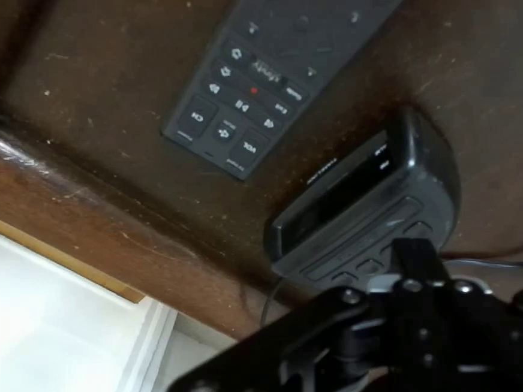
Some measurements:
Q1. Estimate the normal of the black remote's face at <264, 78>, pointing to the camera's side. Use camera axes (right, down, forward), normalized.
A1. (-0.16, 0.67, -0.72)

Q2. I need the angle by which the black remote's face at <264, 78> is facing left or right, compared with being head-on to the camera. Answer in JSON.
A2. {"direction": "left", "degrees": 11}

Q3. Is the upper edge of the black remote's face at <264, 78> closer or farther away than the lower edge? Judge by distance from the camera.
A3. closer

